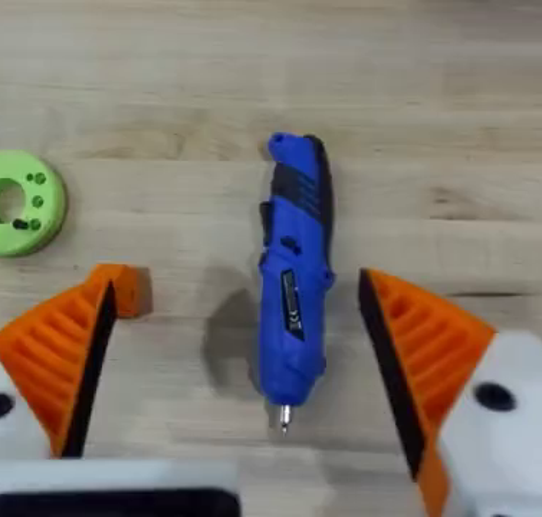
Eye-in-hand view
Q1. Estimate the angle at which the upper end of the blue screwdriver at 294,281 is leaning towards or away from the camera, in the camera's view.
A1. 8° away

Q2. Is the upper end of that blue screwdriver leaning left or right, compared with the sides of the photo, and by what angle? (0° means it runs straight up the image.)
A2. 4° right

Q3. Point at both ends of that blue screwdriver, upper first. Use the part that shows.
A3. 304,134 and 284,432

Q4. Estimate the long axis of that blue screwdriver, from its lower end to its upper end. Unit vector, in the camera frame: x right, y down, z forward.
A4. [0.08, -0.98, 0.17]

